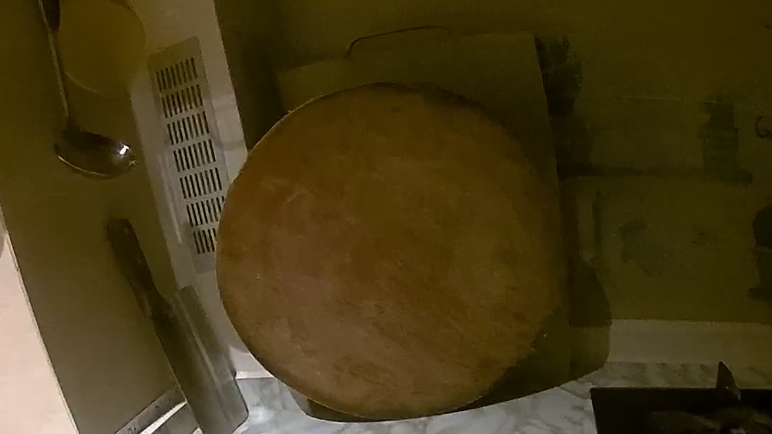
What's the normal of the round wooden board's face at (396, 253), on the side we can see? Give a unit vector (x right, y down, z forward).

(0.02, 0.16, -0.99)

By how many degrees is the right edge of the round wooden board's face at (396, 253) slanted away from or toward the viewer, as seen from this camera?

Away from the viewer by 2 degrees

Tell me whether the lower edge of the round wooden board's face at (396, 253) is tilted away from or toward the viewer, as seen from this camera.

Away from the viewer

